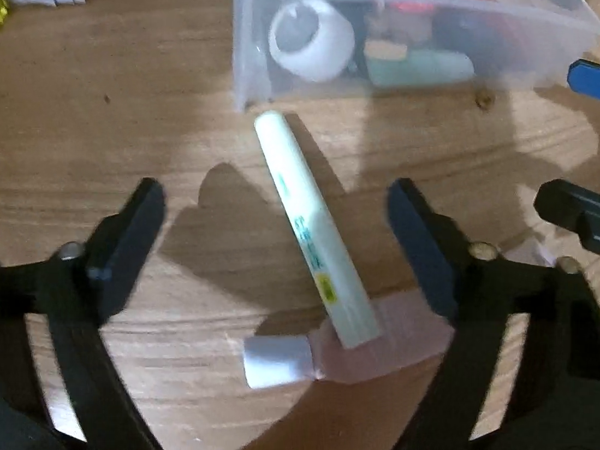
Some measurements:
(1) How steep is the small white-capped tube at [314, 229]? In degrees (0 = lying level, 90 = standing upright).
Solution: 6 degrees
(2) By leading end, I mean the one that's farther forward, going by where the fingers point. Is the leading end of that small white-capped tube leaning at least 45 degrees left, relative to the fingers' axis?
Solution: no
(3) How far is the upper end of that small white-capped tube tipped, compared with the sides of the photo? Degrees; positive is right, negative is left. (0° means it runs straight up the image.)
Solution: -24
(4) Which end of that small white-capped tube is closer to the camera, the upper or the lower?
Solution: the lower end
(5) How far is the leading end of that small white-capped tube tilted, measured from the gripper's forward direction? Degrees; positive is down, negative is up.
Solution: -34
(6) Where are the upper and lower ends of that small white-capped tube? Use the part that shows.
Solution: [264, 113] and [365, 342]
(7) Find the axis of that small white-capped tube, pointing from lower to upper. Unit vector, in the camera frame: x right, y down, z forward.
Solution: (-0.37, -0.89, 0.27)
